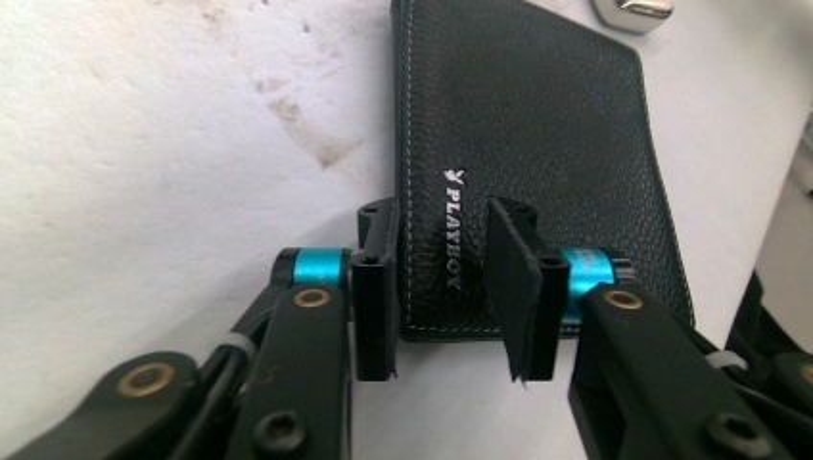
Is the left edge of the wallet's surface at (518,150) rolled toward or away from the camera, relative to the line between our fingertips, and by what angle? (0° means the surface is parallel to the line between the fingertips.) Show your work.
Normal (right, down, forward): x=0.36, y=-0.33, z=-0.87
Line between the fingertips: x=1.00, y=0.00, z=0.00
Result: 21 degrees toward.
